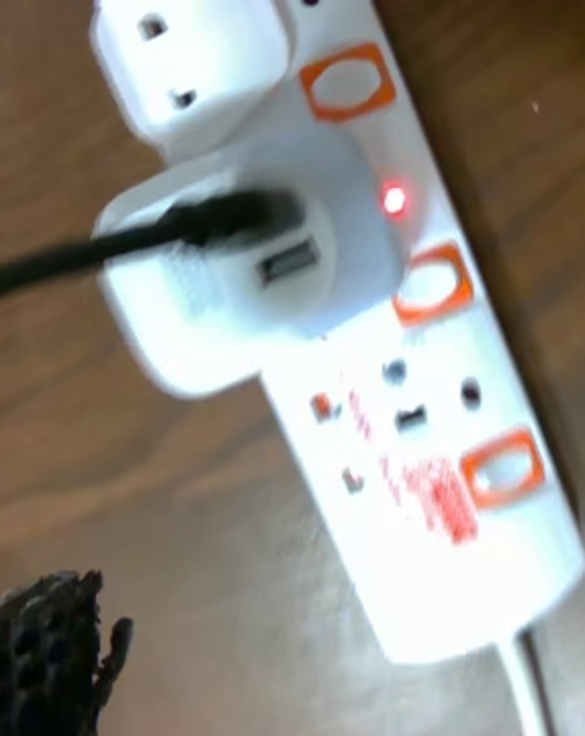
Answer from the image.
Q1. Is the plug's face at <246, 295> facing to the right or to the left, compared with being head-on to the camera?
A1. Left.

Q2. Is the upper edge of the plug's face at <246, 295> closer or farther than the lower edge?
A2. Closer.

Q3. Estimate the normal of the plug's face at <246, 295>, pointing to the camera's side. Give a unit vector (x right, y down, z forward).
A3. x=-0.24, y=0.31, z=-0.92

